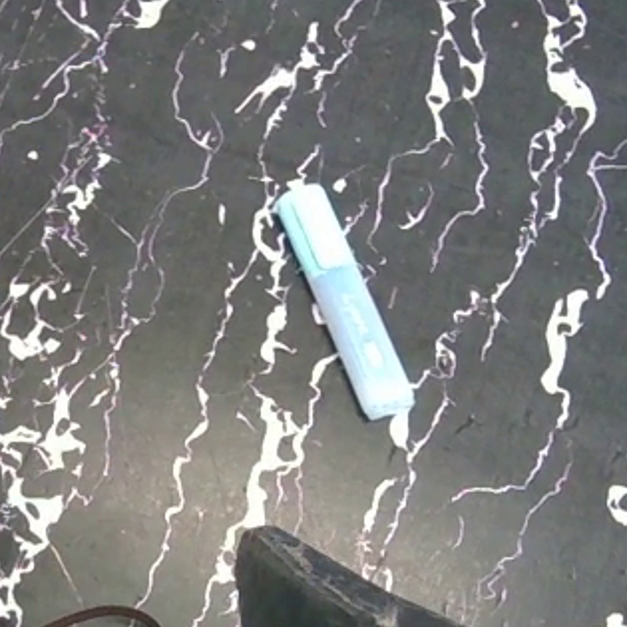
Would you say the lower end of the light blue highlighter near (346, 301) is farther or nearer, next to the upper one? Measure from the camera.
Nearer
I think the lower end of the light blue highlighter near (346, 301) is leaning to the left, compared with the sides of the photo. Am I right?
Nope
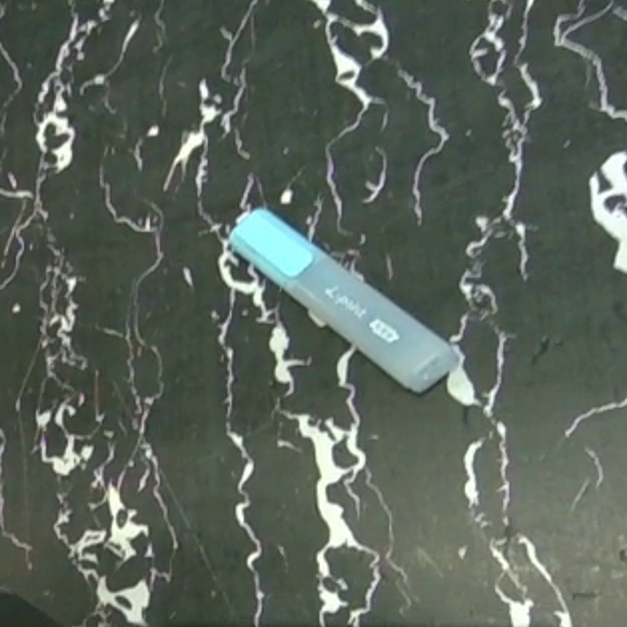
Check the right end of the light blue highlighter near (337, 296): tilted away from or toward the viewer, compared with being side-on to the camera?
Toward
